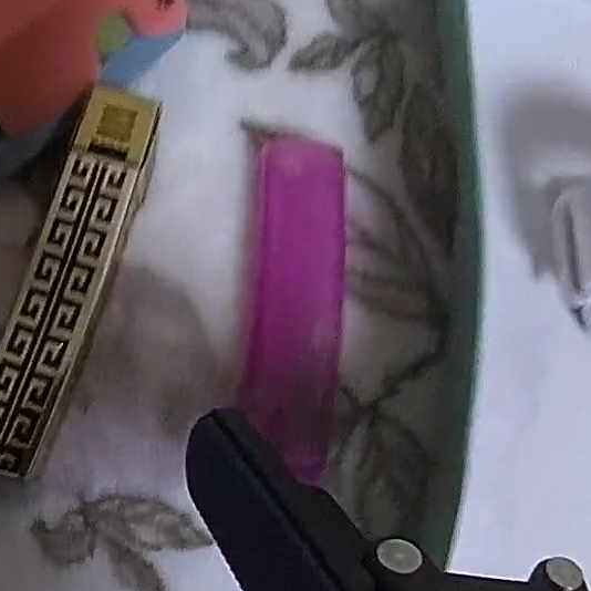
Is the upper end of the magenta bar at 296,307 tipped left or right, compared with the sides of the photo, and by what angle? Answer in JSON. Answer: {"direction": "right", "degrees": 2}
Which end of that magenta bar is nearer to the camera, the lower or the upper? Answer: The lower end
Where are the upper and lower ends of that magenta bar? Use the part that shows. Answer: 294,131 and 280,481
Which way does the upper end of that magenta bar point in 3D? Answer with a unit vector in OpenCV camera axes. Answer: x=0.02, y=-0.97, z=0.24
